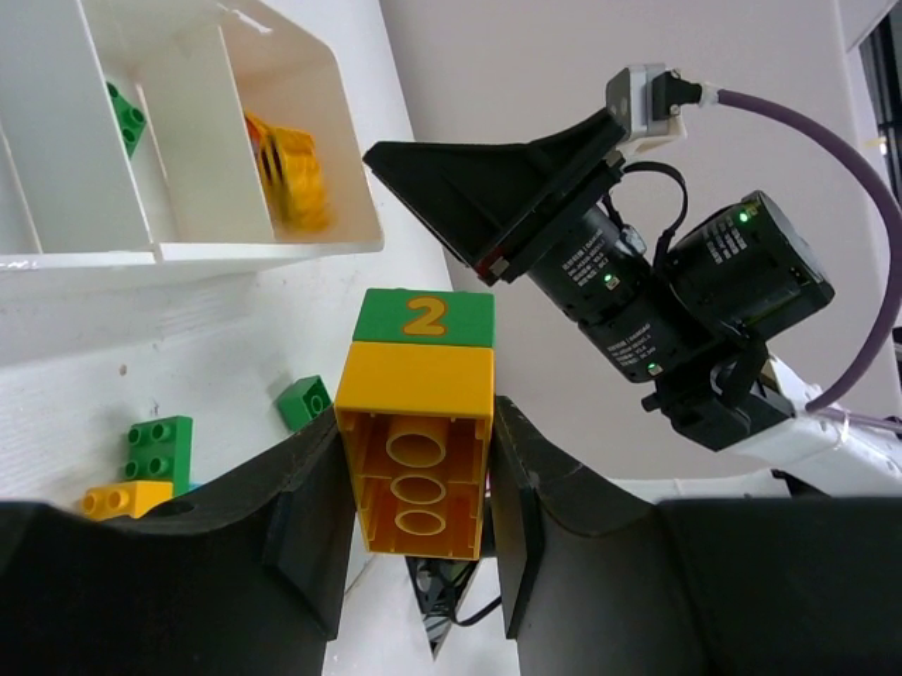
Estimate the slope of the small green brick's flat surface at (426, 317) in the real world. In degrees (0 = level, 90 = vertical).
66 deg
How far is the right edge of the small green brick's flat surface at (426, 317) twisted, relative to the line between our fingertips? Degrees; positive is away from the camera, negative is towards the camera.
2
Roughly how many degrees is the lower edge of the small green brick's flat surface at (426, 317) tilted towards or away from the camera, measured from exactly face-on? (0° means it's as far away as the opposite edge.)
51 deg towards the camera
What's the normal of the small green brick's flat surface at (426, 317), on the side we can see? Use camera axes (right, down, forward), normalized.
[0.03, -0.75, -0.66]
